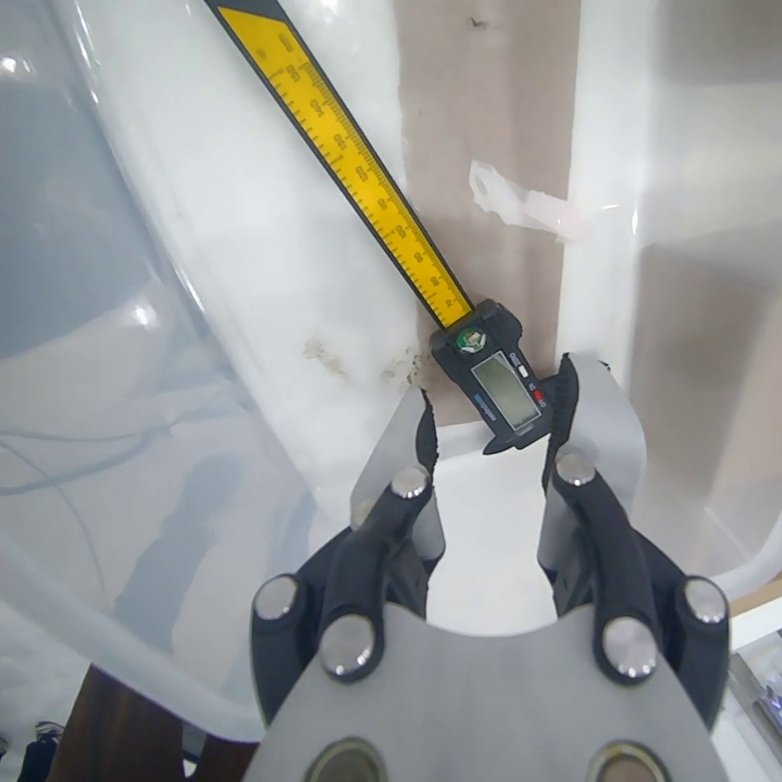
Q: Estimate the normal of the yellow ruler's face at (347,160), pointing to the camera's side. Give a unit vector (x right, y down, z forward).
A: x=0.01, y=0.51, z=-0.86
